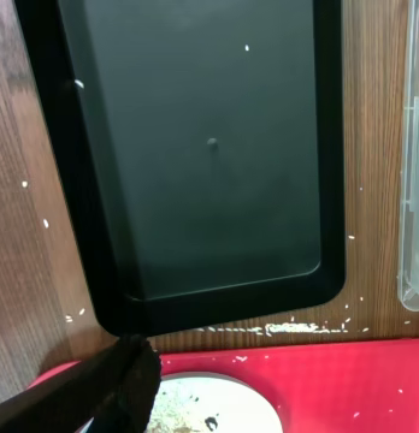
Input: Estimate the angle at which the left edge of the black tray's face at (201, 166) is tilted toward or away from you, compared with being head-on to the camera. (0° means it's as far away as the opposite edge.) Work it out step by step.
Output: Normal (right, down, forward): (0.01, 0.30, -0.95)
Result: 1 degree away from me
